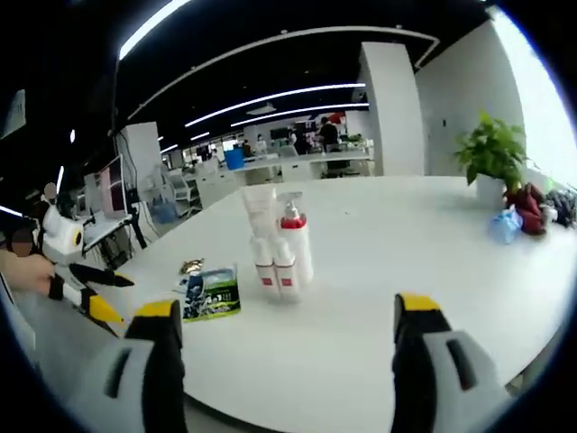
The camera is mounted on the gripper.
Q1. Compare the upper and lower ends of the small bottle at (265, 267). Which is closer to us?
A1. the upper end

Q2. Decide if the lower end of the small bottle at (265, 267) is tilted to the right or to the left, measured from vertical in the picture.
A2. right

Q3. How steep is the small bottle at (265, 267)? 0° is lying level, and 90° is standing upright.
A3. 84°

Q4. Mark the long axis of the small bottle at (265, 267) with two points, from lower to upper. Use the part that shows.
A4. (273, 299) and (257, 235)

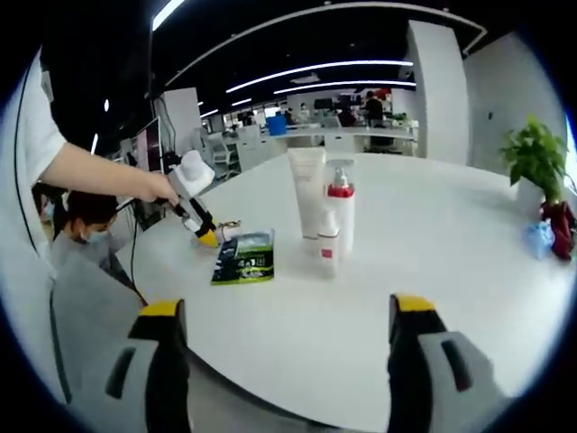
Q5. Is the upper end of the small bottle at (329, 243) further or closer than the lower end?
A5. closer

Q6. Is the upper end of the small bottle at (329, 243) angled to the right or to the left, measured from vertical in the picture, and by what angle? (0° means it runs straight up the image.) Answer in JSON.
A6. {"direction": "left", "degrees": 1}

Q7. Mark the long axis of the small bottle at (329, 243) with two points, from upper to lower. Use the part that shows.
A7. (328, 208) and (329, 277)

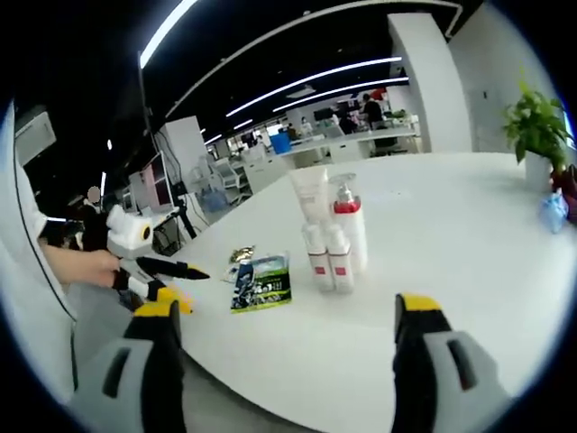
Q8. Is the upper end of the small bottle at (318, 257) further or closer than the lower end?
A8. closer

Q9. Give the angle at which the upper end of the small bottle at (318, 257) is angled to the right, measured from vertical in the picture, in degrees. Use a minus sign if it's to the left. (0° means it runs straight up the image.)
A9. -14

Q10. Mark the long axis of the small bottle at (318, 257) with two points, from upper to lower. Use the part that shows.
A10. (309, 222) and (327, 291)

